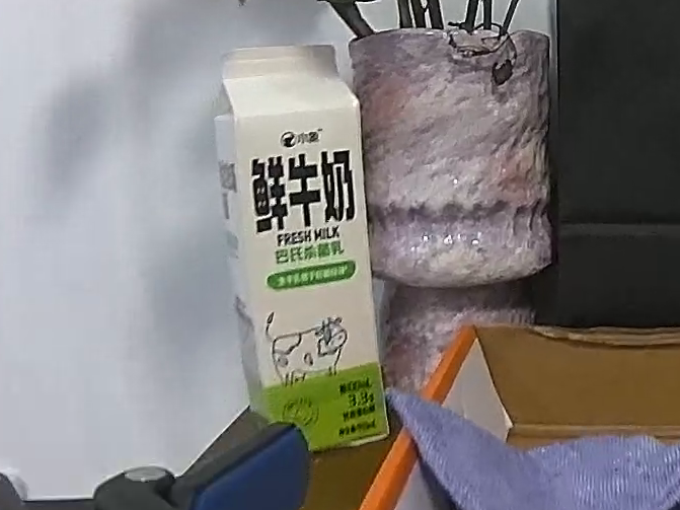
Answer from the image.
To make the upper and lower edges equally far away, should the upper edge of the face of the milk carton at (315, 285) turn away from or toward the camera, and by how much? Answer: Turn it 11° away from the camera
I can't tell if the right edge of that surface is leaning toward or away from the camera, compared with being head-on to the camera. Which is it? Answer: Away
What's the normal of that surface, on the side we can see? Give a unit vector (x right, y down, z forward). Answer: (0.30, 0.16, -0.94)
